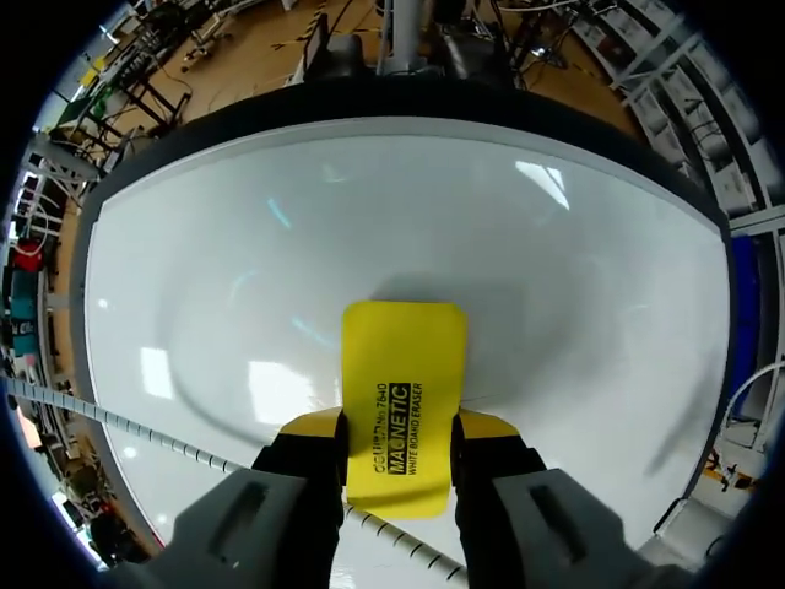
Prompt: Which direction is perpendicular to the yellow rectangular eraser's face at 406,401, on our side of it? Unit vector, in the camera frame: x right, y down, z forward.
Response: x=0.00, y=-0.11, z=-0.99

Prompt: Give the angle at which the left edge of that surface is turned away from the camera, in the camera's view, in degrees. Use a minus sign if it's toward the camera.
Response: -3

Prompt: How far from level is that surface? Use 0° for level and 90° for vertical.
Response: 3 degrees.

